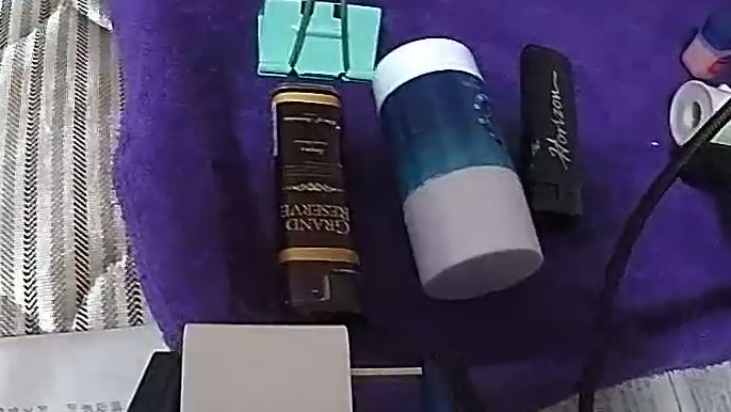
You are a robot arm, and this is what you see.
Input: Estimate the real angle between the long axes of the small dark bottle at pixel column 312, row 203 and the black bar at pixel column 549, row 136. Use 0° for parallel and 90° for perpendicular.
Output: 15 degrees.
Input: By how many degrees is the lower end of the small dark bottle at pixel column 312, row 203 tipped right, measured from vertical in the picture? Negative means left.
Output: 5
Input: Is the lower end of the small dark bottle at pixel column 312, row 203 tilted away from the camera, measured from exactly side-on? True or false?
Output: False.
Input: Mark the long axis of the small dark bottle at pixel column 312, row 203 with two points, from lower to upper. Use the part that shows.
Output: column 324, row 324 and column 301, row 81
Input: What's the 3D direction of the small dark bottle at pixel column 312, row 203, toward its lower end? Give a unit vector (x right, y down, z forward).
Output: x=0.12, y=0.87, z=-0.47
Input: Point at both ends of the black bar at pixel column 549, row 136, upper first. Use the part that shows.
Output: column 542, row 44 and column 551, row 229
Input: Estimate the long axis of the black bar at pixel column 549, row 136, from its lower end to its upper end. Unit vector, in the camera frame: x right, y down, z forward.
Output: x=0.14, y=-0.83, z=0.53
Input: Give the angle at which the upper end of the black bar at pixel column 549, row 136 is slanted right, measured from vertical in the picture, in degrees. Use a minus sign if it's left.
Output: -3
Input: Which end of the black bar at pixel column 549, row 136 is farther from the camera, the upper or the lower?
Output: The upper end.
